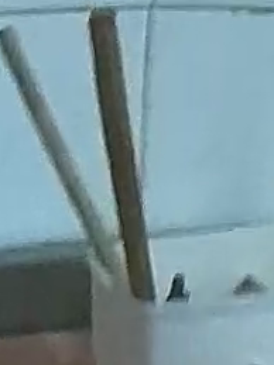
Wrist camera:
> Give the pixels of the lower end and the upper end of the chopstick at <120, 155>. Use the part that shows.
<145, 303> and <101, 7>
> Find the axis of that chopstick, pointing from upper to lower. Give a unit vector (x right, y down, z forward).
(0.13, 0.80, 0.58)
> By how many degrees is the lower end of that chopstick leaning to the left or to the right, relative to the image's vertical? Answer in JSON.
{"direction": "right", "degrees": 8}
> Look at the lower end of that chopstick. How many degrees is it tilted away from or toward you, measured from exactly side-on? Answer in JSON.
{"direction": "away", "degrees": 35}
